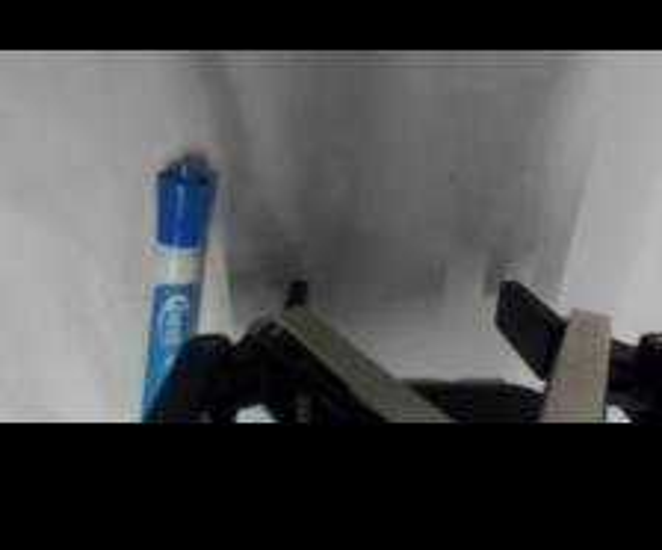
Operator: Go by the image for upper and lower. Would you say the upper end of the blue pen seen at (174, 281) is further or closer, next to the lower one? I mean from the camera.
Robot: closer
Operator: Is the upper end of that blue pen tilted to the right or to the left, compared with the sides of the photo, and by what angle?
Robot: 8° right
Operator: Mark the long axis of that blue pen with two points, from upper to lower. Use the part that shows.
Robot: (190, 164) and (157, 411)
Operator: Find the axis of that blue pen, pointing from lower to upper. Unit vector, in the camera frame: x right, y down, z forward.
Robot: [0.22, -0.92, -0.32]
